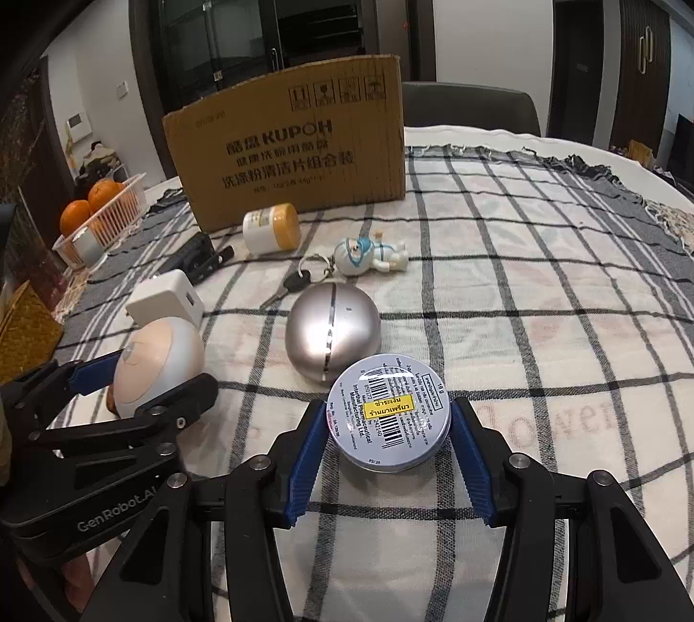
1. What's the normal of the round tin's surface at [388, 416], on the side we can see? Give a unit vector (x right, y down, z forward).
[-0.20, -0.66, -0.72]
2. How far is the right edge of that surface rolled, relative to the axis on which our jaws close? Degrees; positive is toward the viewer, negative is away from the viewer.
6
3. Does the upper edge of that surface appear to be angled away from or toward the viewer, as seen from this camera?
away
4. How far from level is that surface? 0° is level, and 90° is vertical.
2 deg
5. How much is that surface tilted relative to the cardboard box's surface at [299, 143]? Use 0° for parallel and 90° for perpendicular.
89 deg
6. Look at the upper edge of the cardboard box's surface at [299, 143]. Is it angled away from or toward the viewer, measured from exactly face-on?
toward
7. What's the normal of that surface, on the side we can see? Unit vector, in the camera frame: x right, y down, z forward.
[0.00, 0.75, -0.66]
